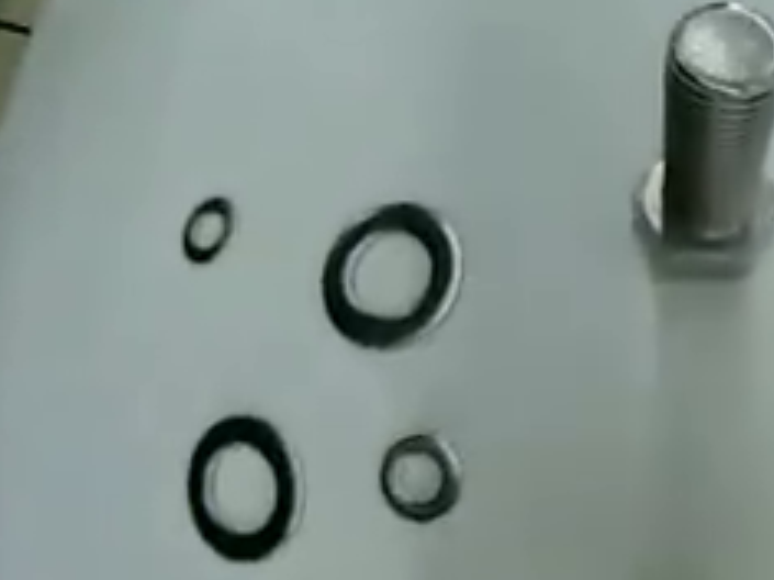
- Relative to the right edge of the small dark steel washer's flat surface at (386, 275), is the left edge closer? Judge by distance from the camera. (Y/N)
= N
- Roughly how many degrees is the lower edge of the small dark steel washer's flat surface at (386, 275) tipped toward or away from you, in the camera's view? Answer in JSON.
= {"direction": "toward", "degrees": 20}
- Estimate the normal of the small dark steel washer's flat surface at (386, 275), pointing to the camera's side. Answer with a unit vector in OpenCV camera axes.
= x=-0.37, y=-0.30, z=-0.88
